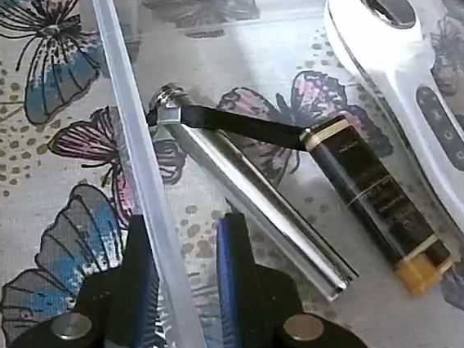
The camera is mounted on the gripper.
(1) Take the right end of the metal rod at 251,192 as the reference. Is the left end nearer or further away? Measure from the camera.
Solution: further away
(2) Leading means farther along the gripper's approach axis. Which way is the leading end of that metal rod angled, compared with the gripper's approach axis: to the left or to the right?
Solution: left
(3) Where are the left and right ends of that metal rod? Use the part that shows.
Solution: 153,97 and 349,286
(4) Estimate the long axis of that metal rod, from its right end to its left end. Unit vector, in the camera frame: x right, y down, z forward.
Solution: [-0.70, -0.67, 0.25]
